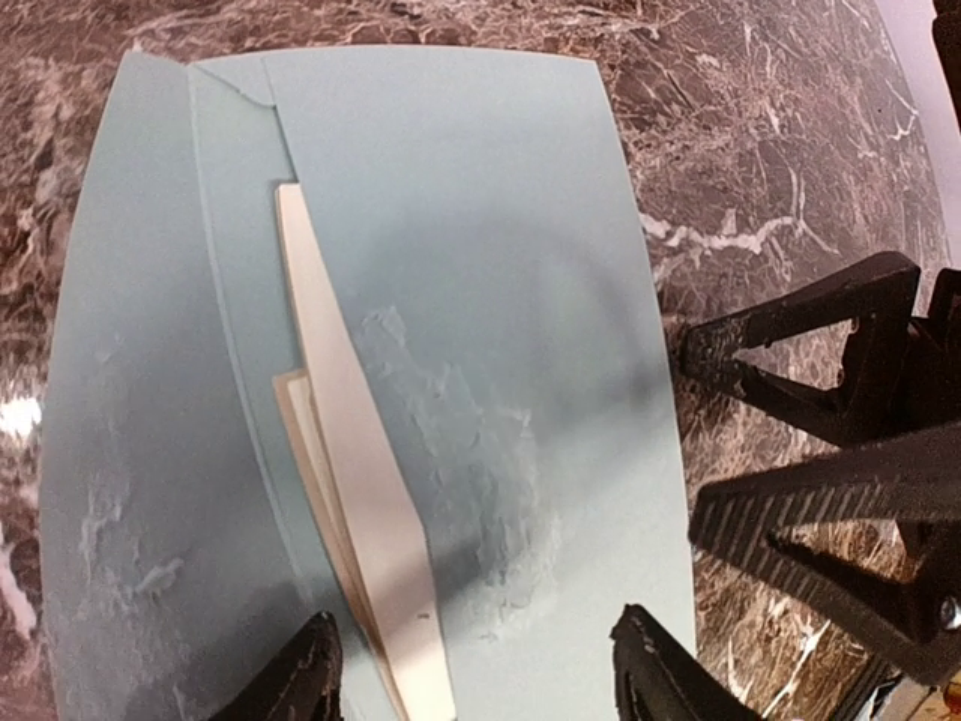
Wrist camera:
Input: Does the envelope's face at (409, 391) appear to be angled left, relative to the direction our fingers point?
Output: nope
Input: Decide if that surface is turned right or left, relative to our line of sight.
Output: right
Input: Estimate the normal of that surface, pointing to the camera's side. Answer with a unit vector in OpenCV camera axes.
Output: (0.45, -0.02, -0.90)
